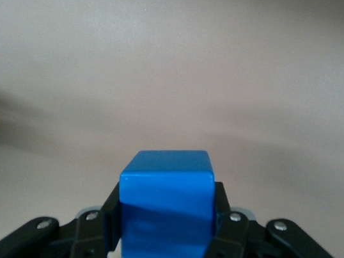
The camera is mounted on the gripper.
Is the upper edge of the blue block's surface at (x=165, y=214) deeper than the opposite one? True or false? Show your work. Normal (right, down, forward): x=-0.05, y=0.10, z=-0.99
Result: False
